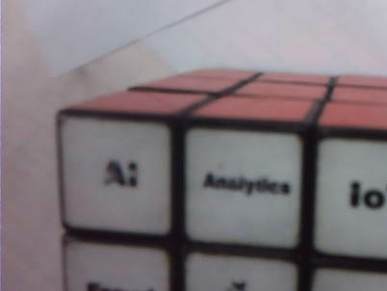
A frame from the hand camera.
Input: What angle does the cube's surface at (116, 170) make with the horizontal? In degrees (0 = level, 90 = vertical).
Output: 4 degrees.
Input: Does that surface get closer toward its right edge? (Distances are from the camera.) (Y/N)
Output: Y
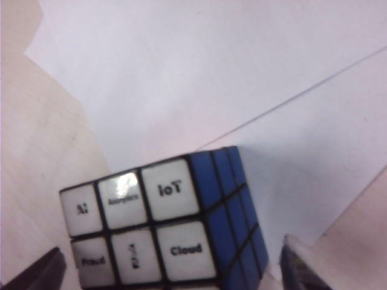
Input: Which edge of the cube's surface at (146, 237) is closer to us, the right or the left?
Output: The right edge.
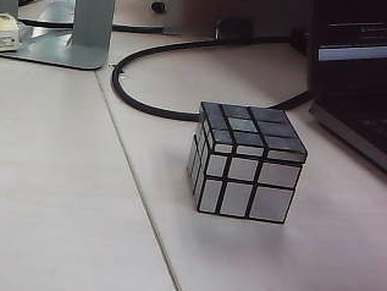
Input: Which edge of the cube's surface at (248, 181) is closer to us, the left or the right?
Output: The left edge.
